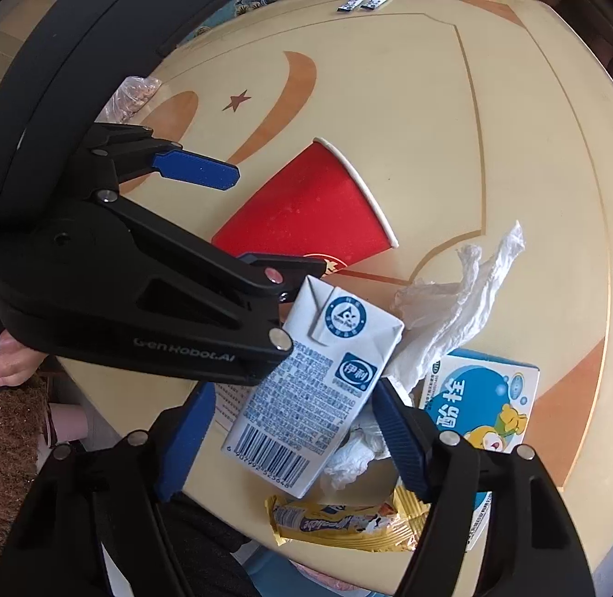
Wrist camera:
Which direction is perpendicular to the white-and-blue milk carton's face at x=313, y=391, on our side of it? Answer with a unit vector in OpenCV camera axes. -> (-0.23, -0.07, -0.97)
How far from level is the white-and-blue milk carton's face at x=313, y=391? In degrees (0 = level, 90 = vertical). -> 12 degrees
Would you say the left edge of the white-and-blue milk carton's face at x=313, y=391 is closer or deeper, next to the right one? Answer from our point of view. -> Deeper
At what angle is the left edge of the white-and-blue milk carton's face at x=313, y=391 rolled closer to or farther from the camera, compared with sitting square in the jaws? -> 17 degrees farther
